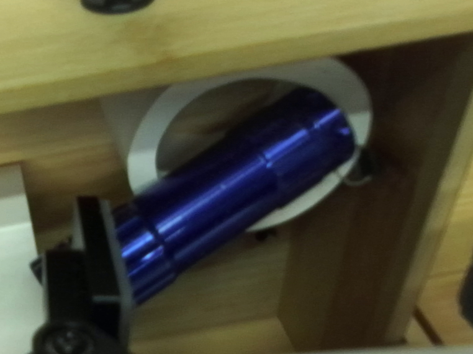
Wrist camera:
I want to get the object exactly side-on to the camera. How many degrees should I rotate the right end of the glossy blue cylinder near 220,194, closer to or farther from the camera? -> turn it 10° closer to the camera
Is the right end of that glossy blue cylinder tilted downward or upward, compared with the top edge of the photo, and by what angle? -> 35° up
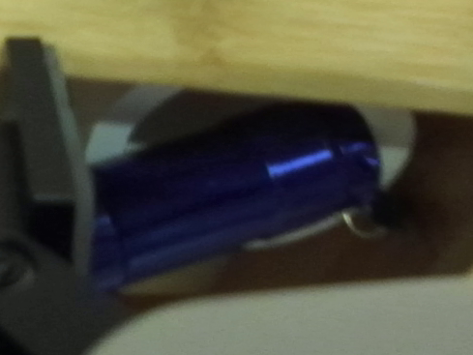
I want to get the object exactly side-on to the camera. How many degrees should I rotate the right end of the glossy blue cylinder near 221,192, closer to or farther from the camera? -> turn it 18° closer to the camera
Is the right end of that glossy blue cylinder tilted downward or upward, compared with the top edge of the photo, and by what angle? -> 20° up
